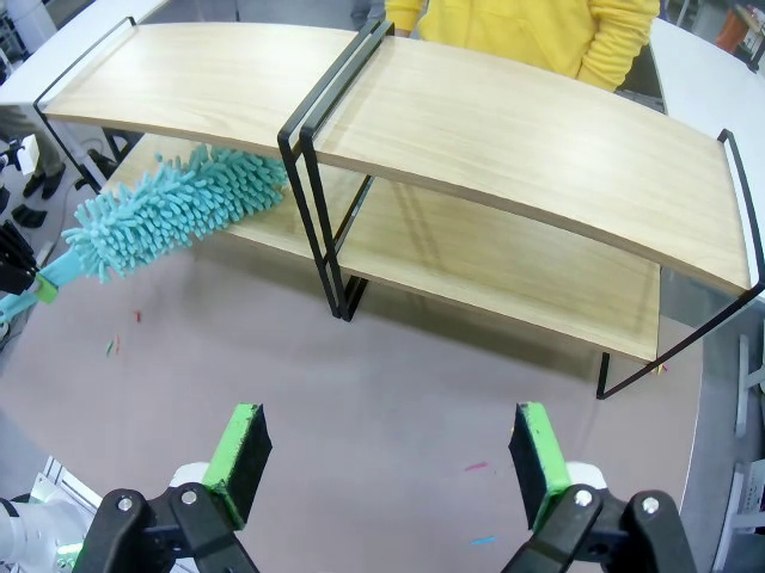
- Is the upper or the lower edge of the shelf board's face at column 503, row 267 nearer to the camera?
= lower
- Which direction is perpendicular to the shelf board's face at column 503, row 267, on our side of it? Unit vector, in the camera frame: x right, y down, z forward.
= [-0.02, -0.46, -0.89]
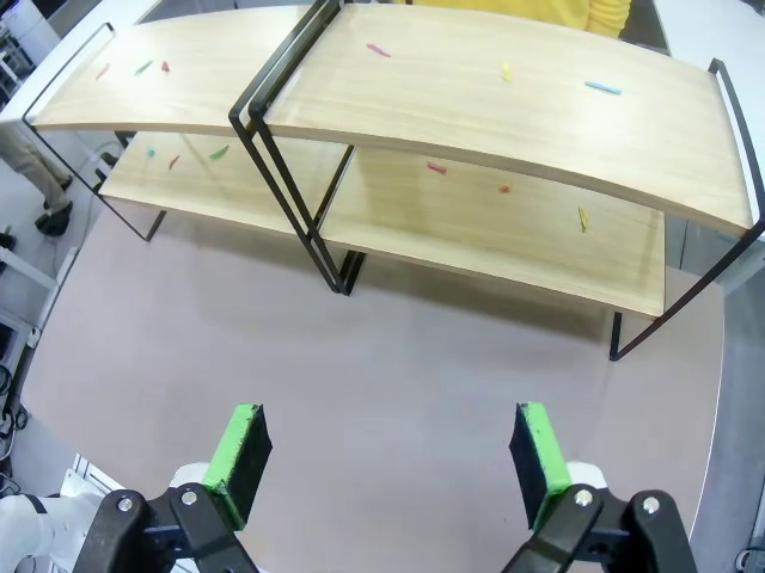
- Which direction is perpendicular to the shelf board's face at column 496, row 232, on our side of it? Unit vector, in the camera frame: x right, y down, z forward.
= [-0.14, -0.41, -0.90]
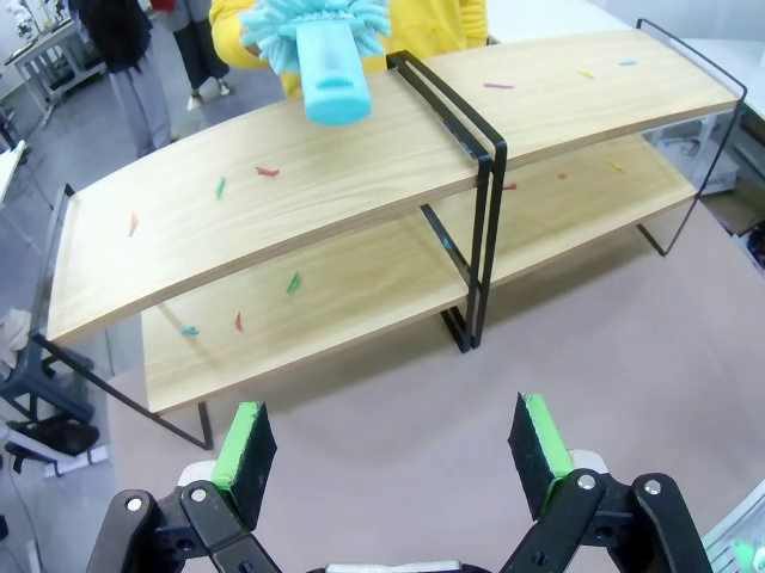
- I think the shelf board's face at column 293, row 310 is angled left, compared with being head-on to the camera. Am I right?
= yes
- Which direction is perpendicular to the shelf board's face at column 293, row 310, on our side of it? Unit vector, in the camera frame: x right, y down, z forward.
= [-0.11, -0.55, -0.83]
